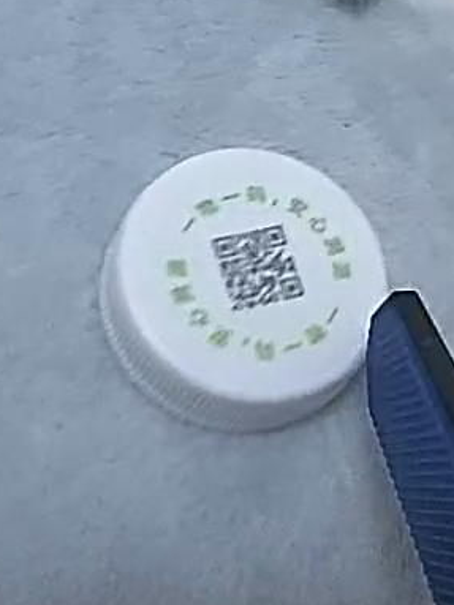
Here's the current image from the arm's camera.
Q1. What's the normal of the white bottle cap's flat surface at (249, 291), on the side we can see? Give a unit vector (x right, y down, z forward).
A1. [0.21, -0.28, -0.94]

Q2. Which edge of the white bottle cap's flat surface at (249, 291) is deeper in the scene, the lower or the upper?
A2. Upper

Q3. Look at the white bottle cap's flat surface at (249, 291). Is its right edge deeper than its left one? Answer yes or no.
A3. Yes

